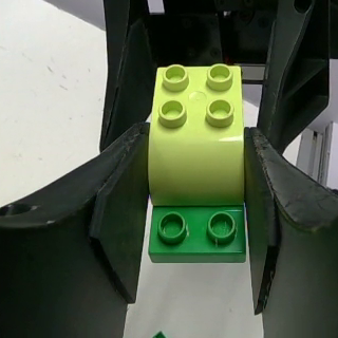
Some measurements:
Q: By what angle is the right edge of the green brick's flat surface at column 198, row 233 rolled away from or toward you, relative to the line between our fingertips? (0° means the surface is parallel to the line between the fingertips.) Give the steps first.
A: Normal (right, down, forward): [-0.12, -0.49, -0.86]
Line between the fingertips: [0.99, 0.01, -0.11]
Result: 2° toward me
